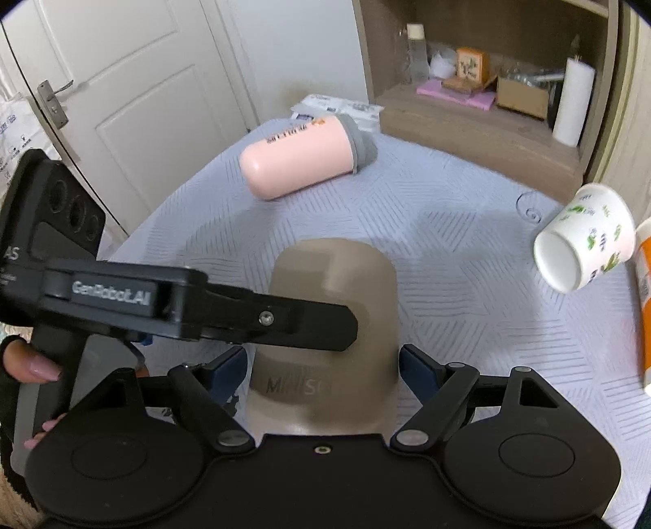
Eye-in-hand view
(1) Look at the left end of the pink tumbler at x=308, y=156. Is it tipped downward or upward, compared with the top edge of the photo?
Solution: down
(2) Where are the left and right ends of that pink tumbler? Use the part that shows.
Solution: x=245, y=182 and x=372, y=134
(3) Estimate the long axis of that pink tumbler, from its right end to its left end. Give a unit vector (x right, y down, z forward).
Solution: [-0.93, 0.37, 0.01]
